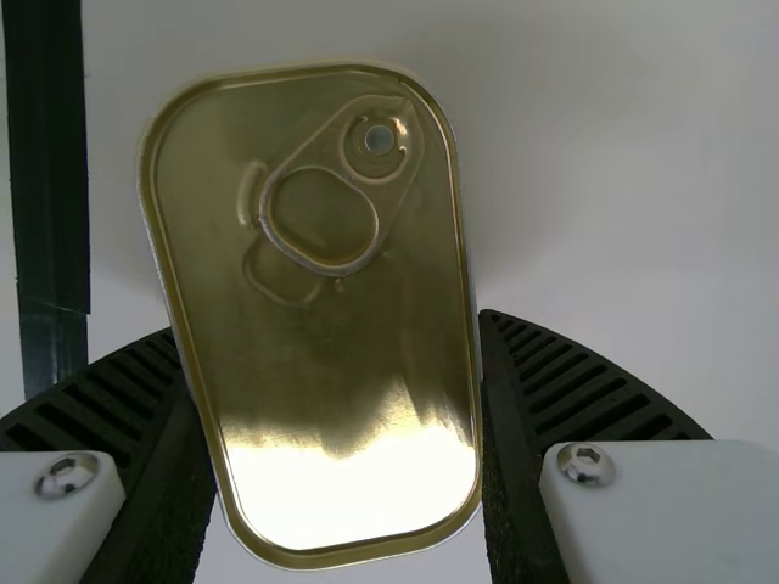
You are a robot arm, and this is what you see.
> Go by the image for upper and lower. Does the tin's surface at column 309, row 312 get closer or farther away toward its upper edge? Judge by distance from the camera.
closer
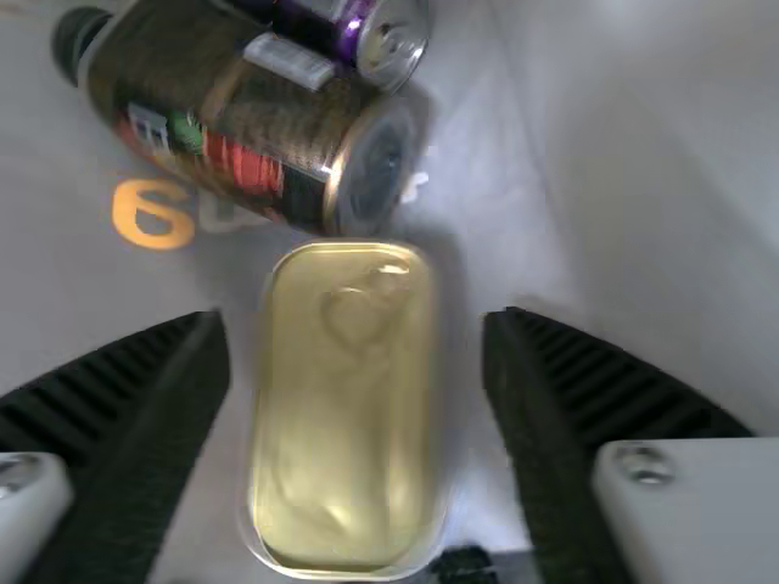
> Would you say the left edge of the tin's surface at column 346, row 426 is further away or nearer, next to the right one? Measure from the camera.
further away
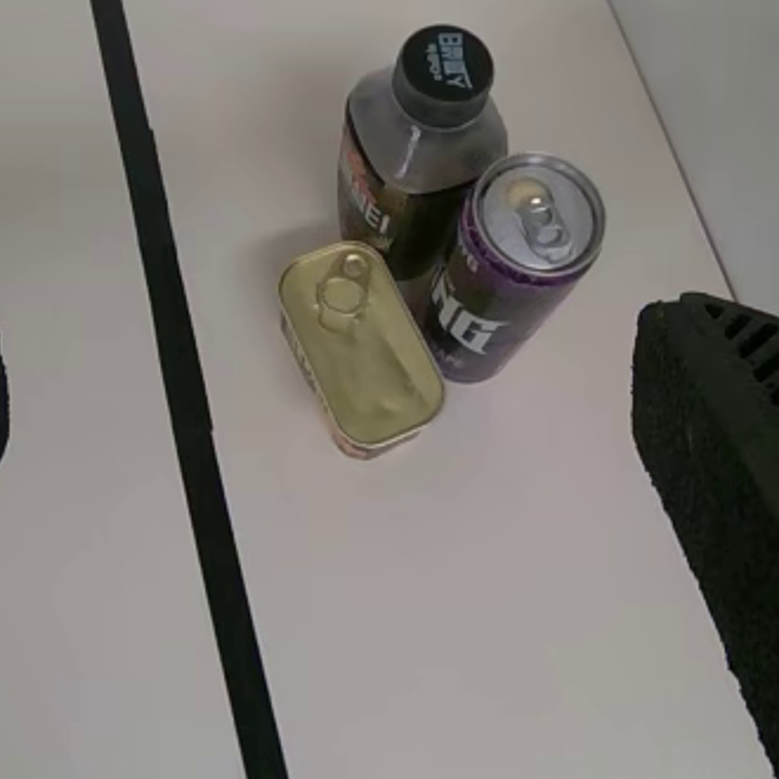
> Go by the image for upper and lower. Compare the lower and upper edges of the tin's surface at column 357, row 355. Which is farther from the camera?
upper
